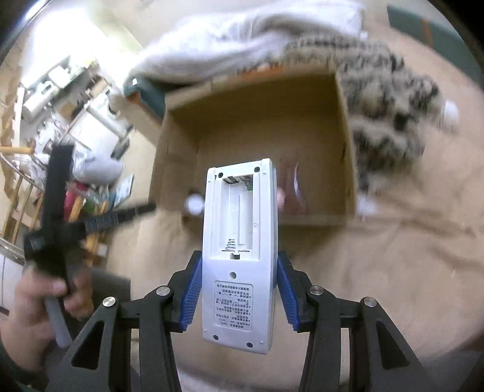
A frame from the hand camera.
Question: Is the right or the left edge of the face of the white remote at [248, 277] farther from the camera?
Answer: Left.

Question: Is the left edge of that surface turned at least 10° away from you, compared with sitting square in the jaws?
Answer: Yes.

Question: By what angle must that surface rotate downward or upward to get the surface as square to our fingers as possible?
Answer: Turn it down by 31°.

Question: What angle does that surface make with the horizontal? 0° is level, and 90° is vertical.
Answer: 11°.

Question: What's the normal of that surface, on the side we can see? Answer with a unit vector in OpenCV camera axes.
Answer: [-0.35, -0.32, -0.88]

